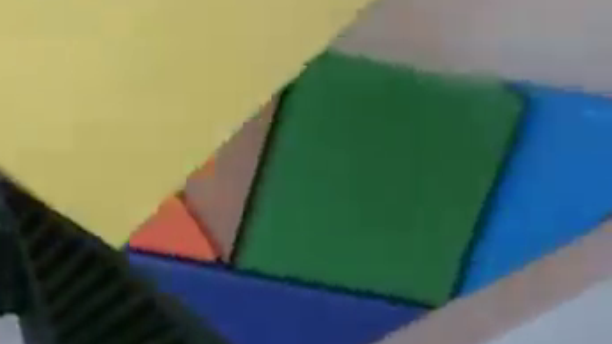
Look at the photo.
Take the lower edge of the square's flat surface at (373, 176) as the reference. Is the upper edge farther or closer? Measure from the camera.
Closer.
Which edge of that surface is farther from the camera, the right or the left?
Right.
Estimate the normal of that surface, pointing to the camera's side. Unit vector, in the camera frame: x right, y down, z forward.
[0.25, 0.38, -0.89]
